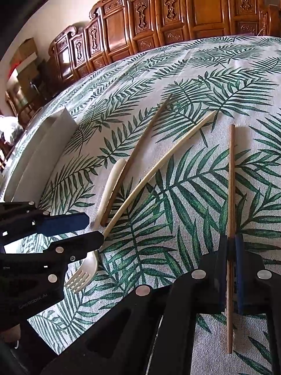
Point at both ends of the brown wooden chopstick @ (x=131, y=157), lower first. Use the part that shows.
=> (x=102, y=225) and (x=171, y=95)
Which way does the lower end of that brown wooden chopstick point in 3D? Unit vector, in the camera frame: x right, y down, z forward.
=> (-0.37, 0.86, -0.36)
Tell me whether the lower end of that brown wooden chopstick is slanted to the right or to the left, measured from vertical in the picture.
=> left
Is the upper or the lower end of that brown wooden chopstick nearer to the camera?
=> lower
